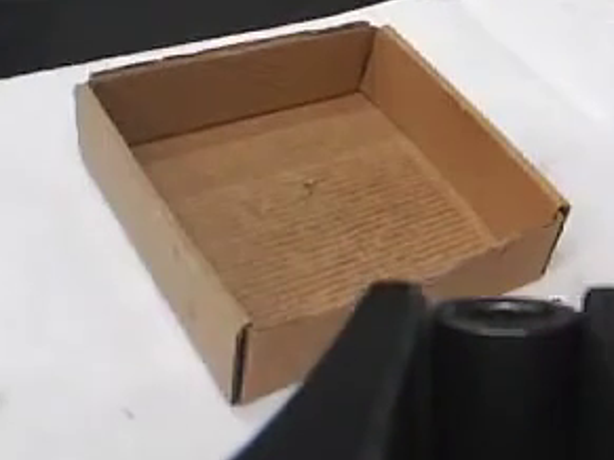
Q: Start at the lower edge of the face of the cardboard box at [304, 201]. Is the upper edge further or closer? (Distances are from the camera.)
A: further
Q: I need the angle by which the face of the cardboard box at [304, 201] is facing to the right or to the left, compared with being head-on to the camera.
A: 8° right
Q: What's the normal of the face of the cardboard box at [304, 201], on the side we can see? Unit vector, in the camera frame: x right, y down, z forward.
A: x=0.09, y=-0.74, z=-0.67
